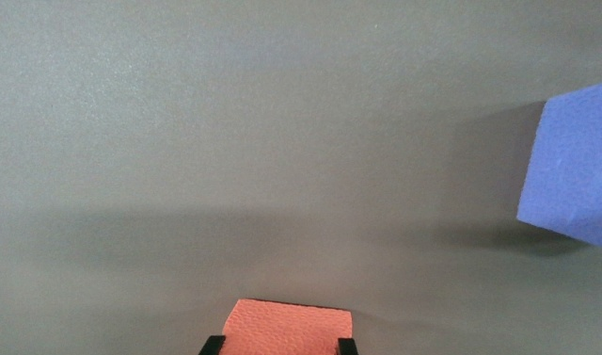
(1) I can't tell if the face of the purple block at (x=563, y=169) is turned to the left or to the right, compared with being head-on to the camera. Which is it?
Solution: To the left.
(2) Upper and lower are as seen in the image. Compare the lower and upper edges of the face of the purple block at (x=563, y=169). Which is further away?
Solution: The upper edge.
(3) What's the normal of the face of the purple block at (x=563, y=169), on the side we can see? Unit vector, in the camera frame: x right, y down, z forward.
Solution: (-0.99, -0.14, 0.05)
